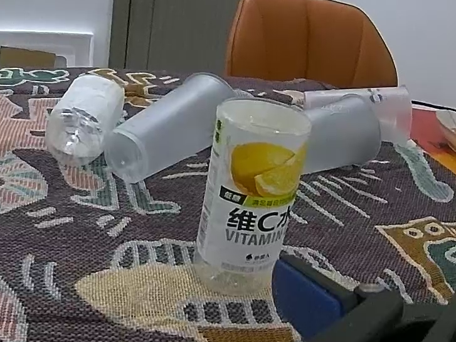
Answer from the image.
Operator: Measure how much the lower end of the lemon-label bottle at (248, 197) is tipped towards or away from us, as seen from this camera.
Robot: 27° away from us
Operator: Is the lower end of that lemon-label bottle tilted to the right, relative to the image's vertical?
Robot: no
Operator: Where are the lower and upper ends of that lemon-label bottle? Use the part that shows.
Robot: (225, 293) and (267, 101)
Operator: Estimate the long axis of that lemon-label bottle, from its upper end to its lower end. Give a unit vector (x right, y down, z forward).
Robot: [-0.17, 0.90, 0.40]
